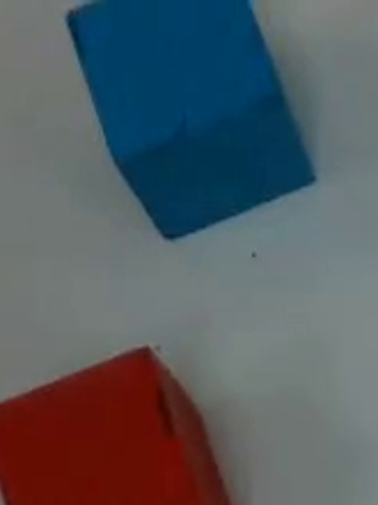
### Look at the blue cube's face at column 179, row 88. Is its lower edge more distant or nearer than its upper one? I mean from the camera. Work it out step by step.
Normal (right, down, forward): [-0.26, -0.42, -0.87]
Result: nearer

